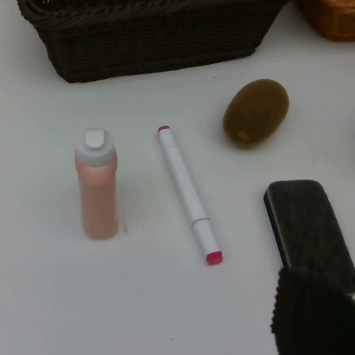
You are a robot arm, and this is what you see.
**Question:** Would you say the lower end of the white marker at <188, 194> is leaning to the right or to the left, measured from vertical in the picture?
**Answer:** right

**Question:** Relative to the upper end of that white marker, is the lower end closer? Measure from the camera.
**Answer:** yep

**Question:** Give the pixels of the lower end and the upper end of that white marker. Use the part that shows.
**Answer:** <215, 264> and <161, 126>

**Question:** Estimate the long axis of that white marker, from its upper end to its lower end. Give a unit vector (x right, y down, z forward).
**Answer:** [0.30, 0.79, -0.53]

